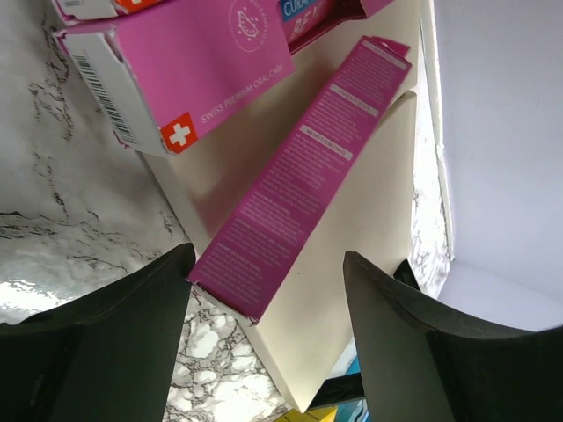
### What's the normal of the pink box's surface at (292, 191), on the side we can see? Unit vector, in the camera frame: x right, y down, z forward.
(0.24, -0.22, -0.95)

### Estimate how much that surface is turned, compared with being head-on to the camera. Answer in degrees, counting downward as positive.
-17

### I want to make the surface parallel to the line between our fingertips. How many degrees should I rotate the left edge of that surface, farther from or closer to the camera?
Turn it 14 deg farther from the camera.

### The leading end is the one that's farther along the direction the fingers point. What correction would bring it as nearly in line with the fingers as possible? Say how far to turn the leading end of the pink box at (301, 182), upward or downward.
Turn it 18 deg down.

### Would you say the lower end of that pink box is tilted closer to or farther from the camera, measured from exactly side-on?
Closer.

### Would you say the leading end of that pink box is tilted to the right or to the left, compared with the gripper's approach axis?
Right.

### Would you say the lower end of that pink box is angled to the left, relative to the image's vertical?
Yes.

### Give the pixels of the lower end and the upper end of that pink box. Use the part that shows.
(219, 306) and (390, 48)

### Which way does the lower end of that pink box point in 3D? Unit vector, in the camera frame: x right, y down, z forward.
(-0.53, 0.79, -0.32)

